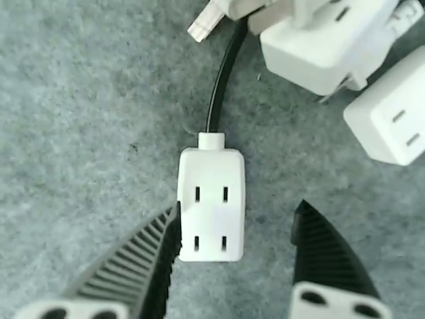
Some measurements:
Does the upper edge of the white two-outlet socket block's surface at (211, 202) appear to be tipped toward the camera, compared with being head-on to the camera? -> yes
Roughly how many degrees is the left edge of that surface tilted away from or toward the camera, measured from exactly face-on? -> 1° away
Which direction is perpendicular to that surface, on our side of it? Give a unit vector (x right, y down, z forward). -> [-0.01, 0.17, -0.99]
